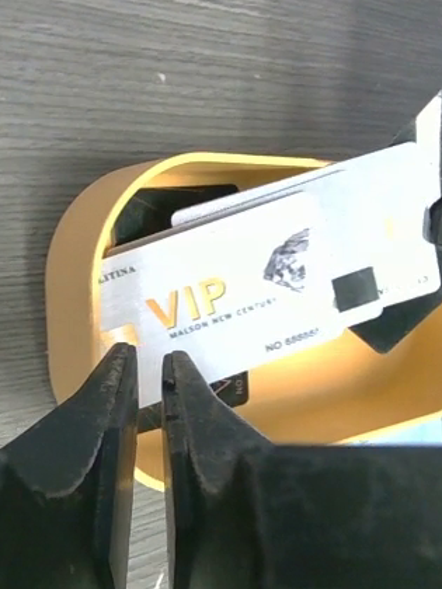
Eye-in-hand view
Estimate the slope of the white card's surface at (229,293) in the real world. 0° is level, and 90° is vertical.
26°
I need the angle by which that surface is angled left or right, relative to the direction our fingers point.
right by 8°
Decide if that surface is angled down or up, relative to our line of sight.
down
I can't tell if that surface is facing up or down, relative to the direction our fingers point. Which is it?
up
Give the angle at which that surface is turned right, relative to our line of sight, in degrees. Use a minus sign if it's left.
13
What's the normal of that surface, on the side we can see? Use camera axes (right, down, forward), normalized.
[0.21, 0.20, -0.96]
